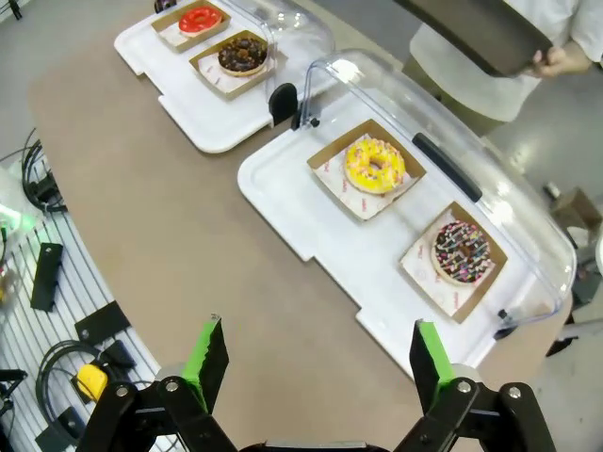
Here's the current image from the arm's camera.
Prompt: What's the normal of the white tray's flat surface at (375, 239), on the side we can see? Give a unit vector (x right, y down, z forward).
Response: [0.05, -0.35, -0.94]

